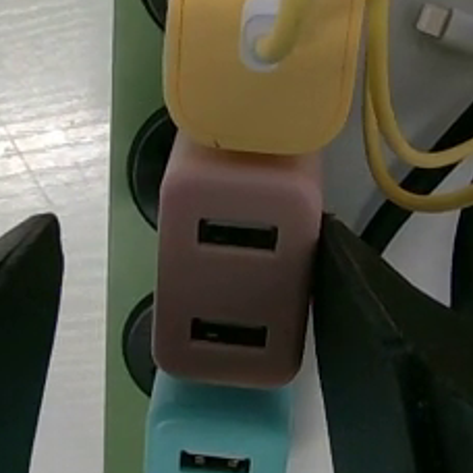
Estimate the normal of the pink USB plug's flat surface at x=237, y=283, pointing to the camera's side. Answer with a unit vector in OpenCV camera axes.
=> (-0.06, 0.39, -0.92)
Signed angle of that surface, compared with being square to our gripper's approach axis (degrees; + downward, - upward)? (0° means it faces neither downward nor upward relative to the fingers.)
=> -34
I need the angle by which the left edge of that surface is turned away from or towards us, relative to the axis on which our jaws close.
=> Away by 4 degrees.
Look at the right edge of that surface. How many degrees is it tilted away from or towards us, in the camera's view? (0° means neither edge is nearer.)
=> Towards by 4 degrees.
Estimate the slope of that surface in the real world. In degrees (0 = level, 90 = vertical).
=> 6 degrees.
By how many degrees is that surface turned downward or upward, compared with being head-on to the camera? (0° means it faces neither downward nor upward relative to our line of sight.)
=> Down by 26 degrees.
